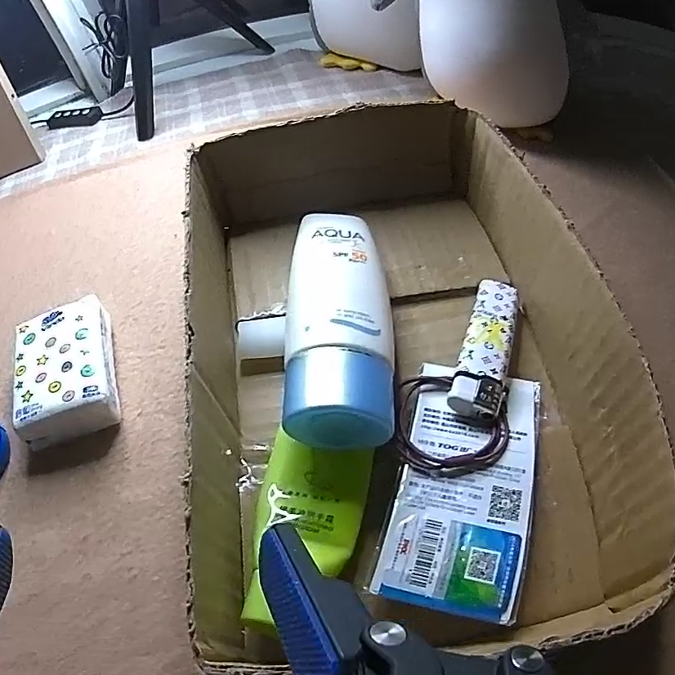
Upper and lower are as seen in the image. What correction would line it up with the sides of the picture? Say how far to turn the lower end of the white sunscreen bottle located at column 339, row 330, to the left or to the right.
Turn it 2° left
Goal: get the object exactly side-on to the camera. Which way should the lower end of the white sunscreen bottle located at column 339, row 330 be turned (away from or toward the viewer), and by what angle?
Turn it 49° away from the viewer
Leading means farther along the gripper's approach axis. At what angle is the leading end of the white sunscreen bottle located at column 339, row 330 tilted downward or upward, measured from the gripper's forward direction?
40° up
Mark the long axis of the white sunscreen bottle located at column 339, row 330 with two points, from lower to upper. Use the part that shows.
column 340, row 449 and column 330, row 213
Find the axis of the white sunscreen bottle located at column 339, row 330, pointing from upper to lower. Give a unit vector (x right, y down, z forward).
(0.02, 0.71, -0.70)
